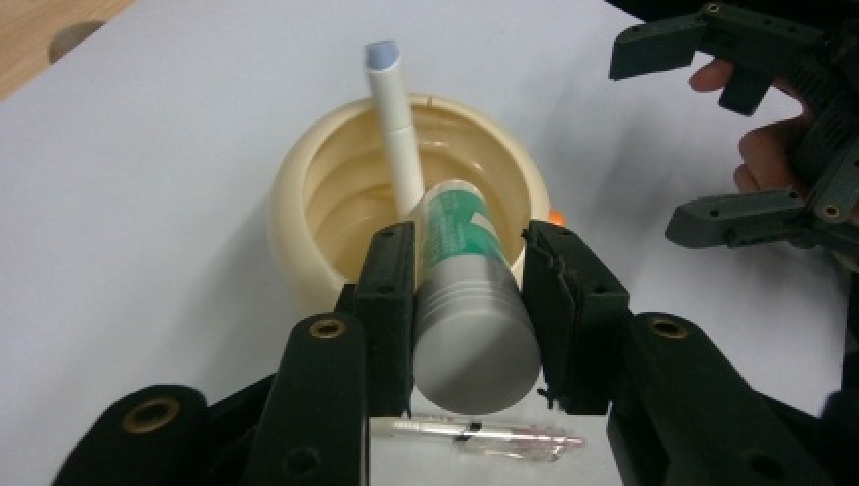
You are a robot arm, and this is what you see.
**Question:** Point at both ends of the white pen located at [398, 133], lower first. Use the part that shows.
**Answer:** [416, 216] and [378, 42]

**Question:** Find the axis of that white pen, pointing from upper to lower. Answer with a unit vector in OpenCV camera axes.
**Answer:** [0.17, 0.80, 0.57]

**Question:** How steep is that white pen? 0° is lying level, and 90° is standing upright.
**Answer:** 54 deg.

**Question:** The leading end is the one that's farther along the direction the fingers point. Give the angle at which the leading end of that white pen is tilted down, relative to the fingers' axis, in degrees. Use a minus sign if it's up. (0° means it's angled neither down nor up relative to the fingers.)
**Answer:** 72

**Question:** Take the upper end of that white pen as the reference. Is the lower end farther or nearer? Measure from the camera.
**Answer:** Farther.

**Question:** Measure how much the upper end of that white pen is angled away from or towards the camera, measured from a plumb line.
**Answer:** 31 deg away from the camera.

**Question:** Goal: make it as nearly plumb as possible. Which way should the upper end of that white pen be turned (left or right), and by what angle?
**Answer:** Turn it 23 deg right.

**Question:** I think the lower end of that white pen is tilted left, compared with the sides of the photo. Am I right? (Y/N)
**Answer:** N

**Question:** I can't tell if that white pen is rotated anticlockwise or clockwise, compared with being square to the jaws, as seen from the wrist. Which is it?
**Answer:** Anticlockwise.

